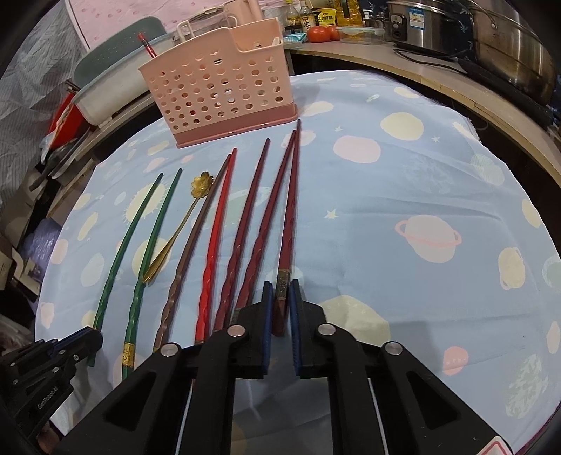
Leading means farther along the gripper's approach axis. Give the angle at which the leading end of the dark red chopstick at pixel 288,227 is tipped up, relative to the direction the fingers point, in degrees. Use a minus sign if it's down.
41
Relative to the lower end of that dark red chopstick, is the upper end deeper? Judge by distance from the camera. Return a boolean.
True
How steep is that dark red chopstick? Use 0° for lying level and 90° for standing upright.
1°.
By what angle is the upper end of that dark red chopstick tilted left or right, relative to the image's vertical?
Right by 6°.
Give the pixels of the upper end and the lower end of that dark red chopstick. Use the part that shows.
299,119 and 277,336
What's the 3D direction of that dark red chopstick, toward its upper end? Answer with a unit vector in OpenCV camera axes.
[0.10, -0.80, 0.59]
